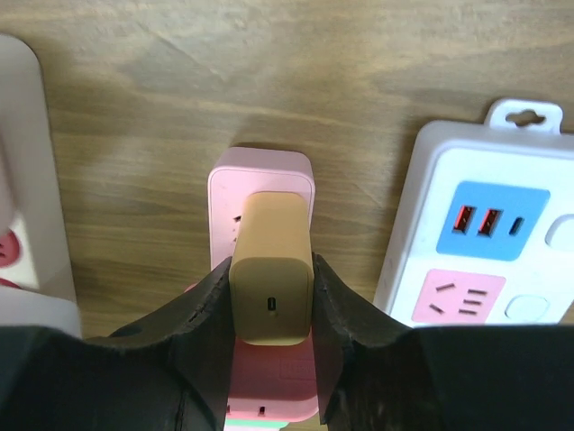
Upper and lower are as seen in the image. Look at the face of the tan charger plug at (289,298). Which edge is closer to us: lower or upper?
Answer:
Upper
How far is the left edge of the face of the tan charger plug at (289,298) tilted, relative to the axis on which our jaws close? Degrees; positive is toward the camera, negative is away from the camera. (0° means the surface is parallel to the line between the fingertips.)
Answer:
0
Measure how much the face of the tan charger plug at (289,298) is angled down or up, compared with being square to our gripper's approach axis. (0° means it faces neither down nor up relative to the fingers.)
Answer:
23° up
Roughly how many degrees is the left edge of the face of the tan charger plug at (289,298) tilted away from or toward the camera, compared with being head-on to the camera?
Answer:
0°
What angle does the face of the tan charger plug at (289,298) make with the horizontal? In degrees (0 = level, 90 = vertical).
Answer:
7°
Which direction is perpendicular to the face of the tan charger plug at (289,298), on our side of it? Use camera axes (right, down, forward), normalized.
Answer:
(0.00, 0.45, -0.89)
